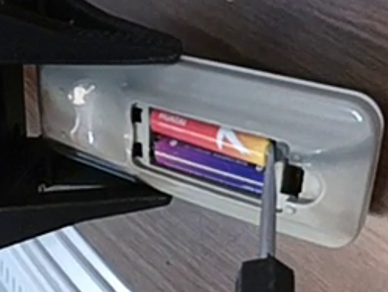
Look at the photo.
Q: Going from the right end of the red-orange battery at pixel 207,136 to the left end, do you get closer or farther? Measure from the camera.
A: farther
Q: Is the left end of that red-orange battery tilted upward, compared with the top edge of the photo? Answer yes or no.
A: yes
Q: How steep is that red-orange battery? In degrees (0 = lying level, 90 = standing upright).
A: 15 degrees
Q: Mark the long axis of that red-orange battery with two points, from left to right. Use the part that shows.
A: 147,118 and 267,153
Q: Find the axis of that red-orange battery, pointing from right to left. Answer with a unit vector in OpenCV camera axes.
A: [-0.86, -0.26, 0.45]
